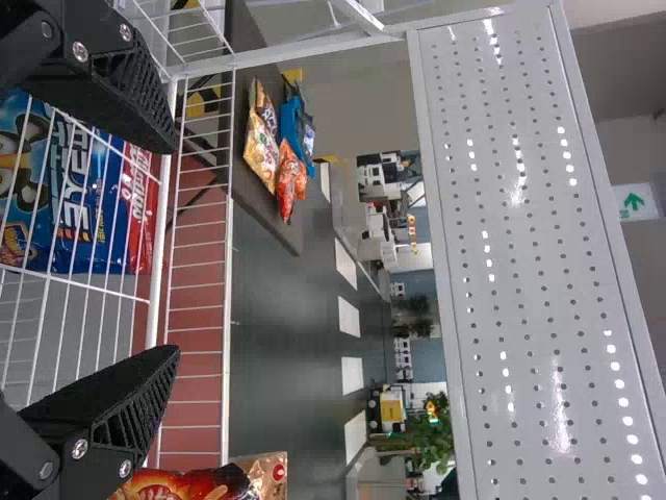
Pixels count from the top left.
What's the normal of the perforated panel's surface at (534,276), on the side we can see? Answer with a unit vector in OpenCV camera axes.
x=-0.22, y=-0.27, z=-0.94

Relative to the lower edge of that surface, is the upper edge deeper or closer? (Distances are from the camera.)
deeper

